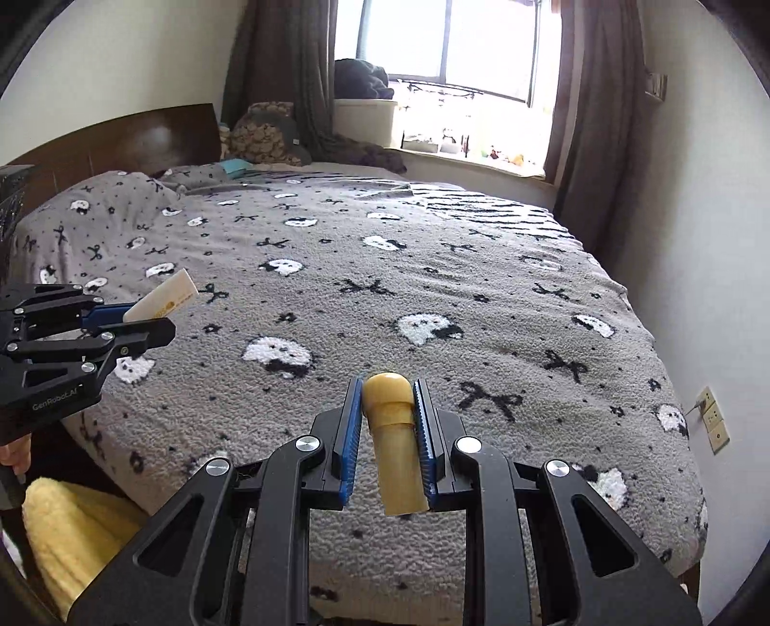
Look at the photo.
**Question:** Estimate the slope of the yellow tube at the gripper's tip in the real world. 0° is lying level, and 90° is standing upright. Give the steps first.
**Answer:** Ends: upper x=381, y=373; lower x=408, y=514
Axis, lower to upper (right, down, forward): x=-0.17, y=-0.83, z=0.53
Up: x=0.07, y=-0.80, z=-0.60
Result: 20 degrees.

